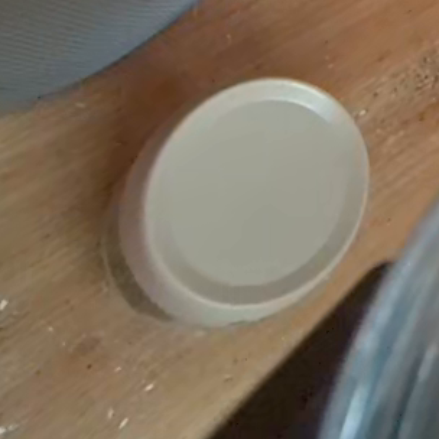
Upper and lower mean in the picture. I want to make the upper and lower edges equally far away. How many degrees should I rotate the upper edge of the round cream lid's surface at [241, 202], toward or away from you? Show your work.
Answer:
Normal (right, down, forward): [0.28, -0.09, -0.96]
Result: turn it 6 degrees toward me
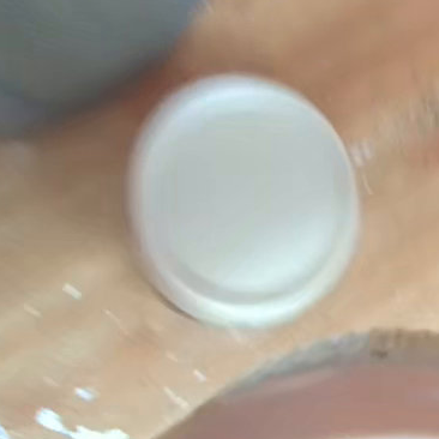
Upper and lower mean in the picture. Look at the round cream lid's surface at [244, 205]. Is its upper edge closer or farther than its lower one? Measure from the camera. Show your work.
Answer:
Normal (right, down, forward): [0.11, -0.18, -0.98]
Result: farther
